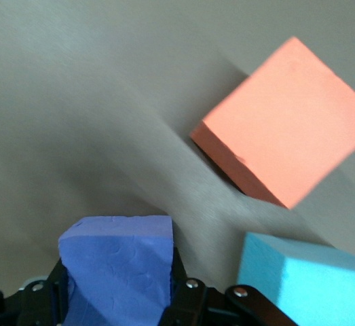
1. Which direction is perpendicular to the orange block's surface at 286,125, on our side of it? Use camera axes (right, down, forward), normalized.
[0.05, -0.02, -1.00]
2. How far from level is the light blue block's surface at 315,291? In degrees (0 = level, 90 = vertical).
0°
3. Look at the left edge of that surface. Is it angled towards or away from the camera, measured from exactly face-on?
Towards the camera
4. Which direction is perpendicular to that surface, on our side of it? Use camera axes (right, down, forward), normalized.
[0.07, -0.03, -1.00]
